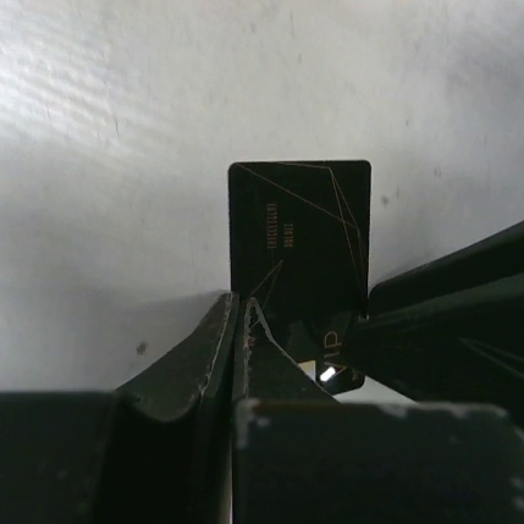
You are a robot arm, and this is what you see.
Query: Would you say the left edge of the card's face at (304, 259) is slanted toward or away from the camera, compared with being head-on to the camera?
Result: Toward the camera.
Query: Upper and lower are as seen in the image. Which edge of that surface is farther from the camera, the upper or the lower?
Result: The lower edge.
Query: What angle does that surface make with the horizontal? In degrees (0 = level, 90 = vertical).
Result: 2°.
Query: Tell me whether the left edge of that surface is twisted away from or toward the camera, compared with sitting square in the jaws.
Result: Toward the camera.
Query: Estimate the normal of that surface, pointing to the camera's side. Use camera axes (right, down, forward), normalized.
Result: (0.43, 0.17, -0.89)
